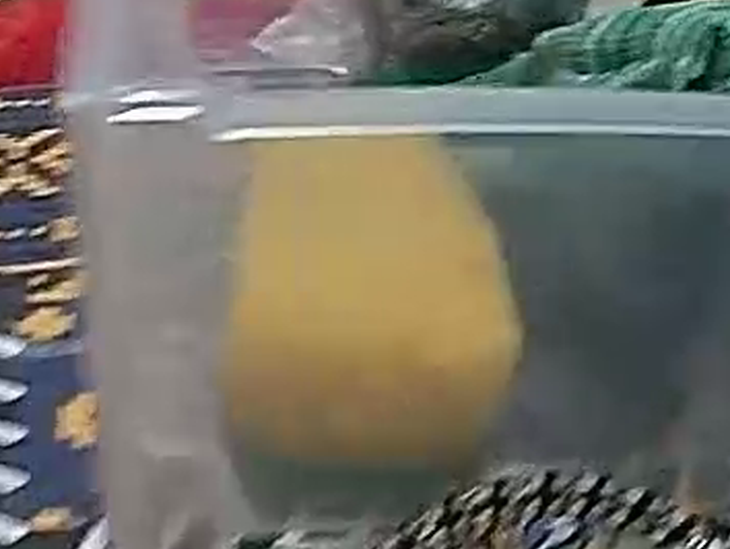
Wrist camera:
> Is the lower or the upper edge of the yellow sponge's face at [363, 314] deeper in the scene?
Lower.
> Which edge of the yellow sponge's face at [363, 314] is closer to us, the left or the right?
Left.
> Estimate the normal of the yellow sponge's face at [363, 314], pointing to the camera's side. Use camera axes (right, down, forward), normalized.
[0.18, 0.67, -0.72]
